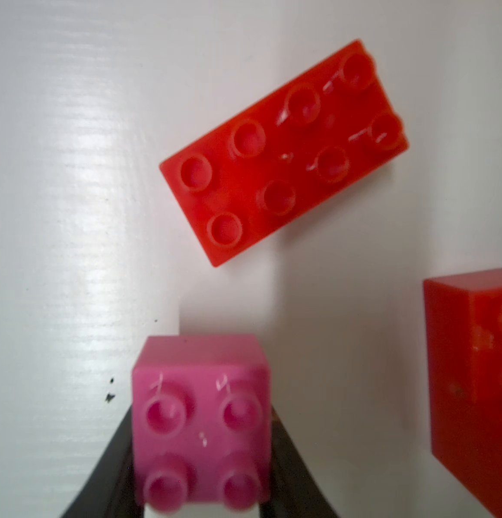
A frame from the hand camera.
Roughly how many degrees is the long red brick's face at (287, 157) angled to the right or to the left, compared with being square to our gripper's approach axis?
2 deg right
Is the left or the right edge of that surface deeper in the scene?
right
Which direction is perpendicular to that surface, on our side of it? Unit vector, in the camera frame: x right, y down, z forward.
x=0.19, y=0.09, z=-0.98
